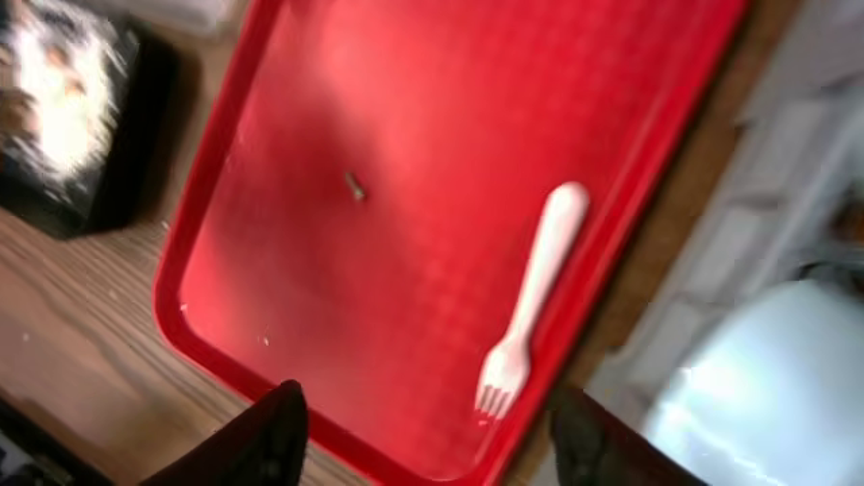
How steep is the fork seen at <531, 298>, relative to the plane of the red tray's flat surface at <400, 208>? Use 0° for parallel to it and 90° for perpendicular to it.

1°

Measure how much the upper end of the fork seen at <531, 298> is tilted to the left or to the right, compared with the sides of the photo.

right by 20°

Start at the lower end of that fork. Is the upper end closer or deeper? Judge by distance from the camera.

closer

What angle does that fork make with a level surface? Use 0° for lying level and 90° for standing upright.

1°

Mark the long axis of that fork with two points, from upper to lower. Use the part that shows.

<574, 182> and <488, 416>

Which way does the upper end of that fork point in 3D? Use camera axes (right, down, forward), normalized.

x=0.32, y=-0.94, z=-0.09

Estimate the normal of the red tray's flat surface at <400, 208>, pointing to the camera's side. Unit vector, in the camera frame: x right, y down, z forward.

x=-0.27, y=0.02, z=-0.96

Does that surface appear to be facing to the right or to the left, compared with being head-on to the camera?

left

